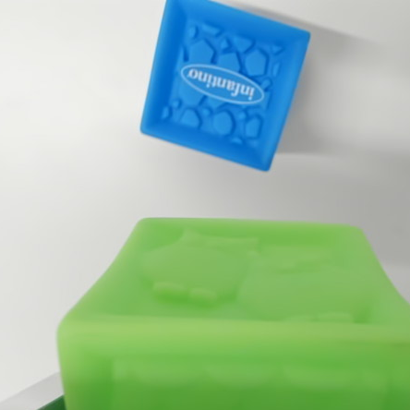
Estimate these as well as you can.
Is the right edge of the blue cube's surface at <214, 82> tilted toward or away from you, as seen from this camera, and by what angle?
6 degrees toward.

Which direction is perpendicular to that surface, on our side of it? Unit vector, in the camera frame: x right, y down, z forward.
[-0.13, 0.27, -0.95]

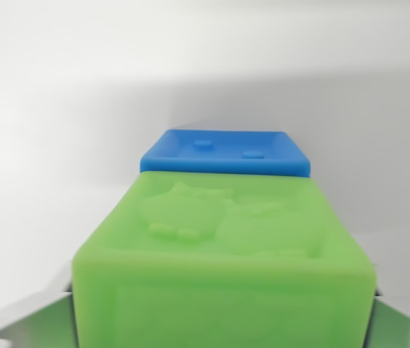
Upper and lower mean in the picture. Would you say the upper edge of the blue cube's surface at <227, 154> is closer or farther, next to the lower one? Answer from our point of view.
Farther.

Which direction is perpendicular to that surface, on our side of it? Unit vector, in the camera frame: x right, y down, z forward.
[0.00, -0.95, -0.30]

